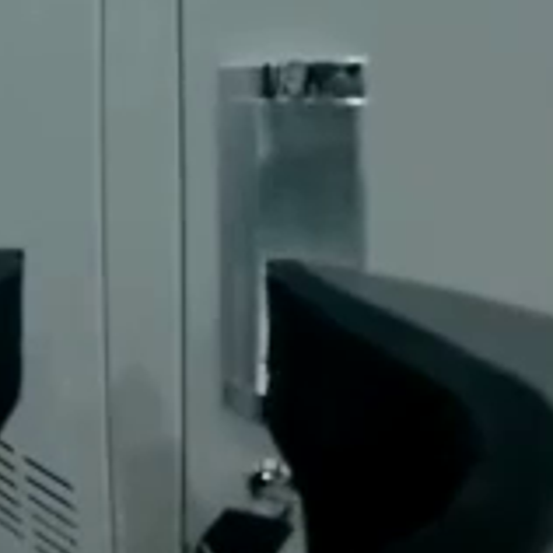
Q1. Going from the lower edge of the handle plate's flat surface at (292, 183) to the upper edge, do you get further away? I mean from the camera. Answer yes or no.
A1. no

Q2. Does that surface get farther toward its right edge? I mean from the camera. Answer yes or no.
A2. no

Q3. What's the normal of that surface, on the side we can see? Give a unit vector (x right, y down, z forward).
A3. [-0.39, 0.34, -0.85]

